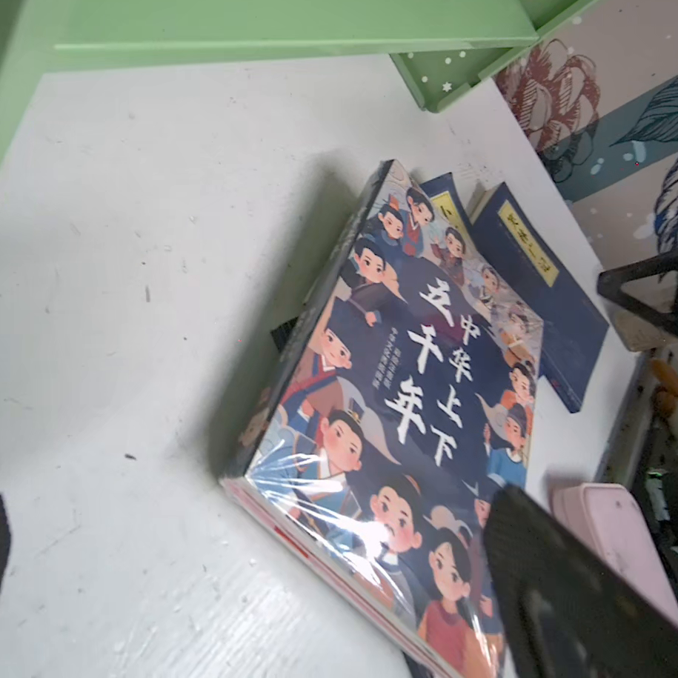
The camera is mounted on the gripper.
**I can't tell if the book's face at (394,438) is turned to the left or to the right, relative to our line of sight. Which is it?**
to the right

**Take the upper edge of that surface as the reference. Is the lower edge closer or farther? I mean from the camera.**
closer

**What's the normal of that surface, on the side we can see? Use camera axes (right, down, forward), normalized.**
(0.65, -0.23, -0.72)

